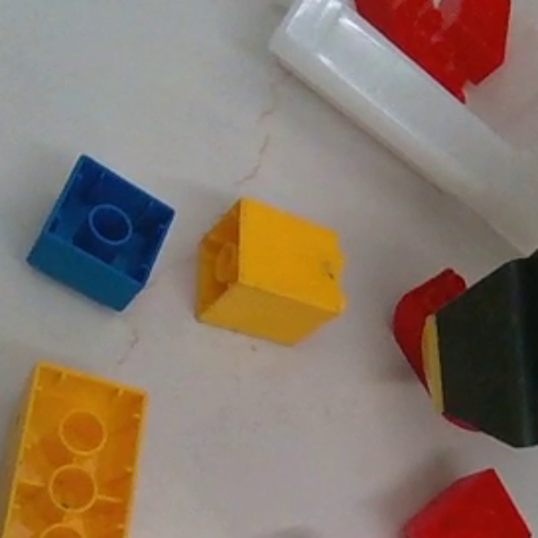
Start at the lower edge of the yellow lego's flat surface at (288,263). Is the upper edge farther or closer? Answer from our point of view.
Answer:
farther
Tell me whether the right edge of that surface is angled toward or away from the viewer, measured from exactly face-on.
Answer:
away from the viewer
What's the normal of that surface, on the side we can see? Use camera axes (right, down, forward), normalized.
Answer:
x=0.50, y=-0.43, z=-0.75
